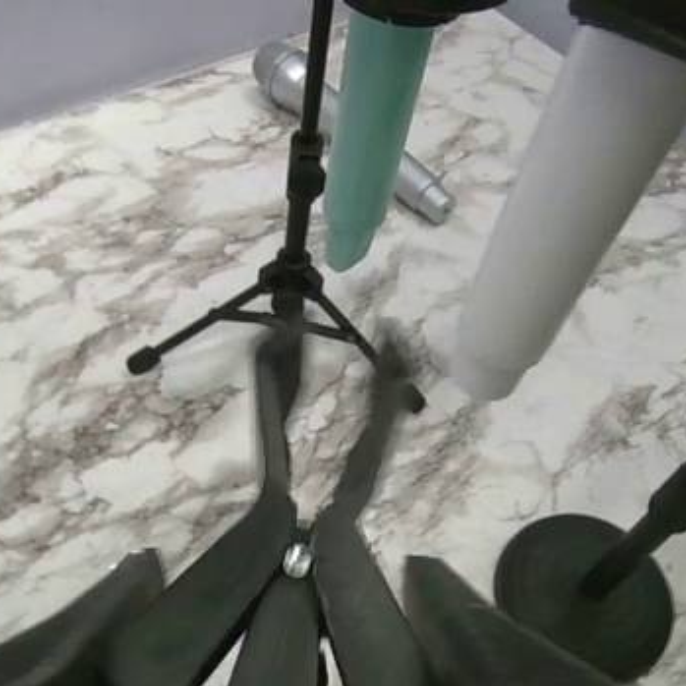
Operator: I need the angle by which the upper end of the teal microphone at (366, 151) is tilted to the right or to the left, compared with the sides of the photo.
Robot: Right by 11°
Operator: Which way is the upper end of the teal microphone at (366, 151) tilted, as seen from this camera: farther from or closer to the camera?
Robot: Closer
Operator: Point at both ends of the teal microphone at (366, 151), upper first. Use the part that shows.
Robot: (392, 16) and (343, 272)
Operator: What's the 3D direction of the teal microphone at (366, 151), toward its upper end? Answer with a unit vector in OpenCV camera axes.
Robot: [0.14, -0.63, -0.76]
